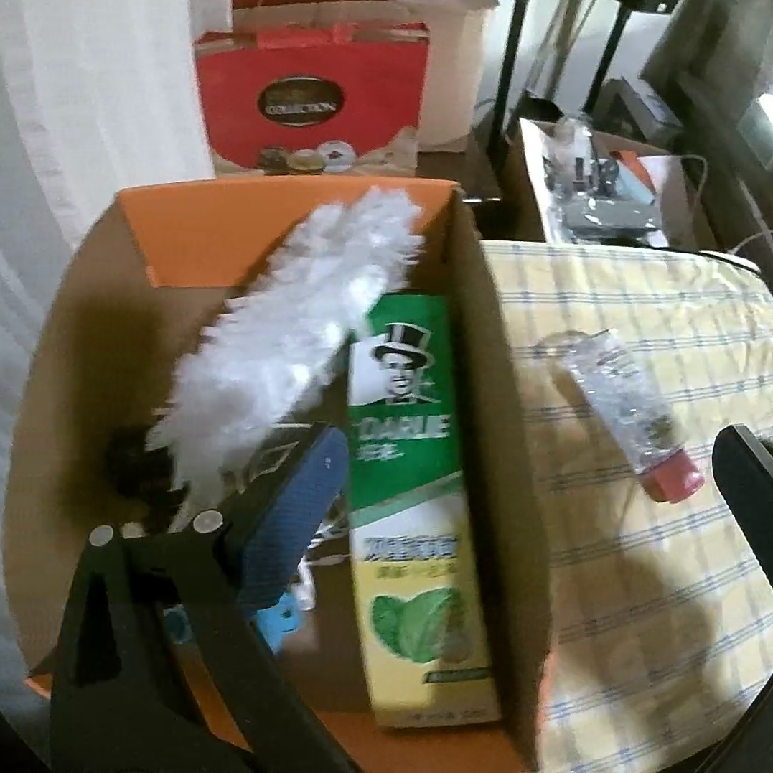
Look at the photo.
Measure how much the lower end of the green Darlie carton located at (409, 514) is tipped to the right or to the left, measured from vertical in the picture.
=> to the right by 6 degrees
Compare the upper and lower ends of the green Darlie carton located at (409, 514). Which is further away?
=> the upper end
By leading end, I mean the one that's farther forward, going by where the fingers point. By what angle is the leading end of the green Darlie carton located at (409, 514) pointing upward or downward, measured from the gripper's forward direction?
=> upward by 39 degrees
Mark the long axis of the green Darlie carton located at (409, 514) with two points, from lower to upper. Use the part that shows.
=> (442, 726) and (400, 295)
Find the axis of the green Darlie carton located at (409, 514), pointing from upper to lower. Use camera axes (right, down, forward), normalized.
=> [0.00, 0.90, -0.43]
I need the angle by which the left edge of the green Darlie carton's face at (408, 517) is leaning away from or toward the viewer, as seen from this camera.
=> away from the viewer by 4 degrees
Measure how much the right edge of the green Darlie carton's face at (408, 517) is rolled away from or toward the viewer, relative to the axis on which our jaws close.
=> away from the viewer by 9 degrees
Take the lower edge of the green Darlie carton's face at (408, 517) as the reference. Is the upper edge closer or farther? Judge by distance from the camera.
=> farther
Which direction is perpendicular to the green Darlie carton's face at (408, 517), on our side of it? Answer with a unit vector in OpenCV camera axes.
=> [-0.10, -0.43, -0.90]
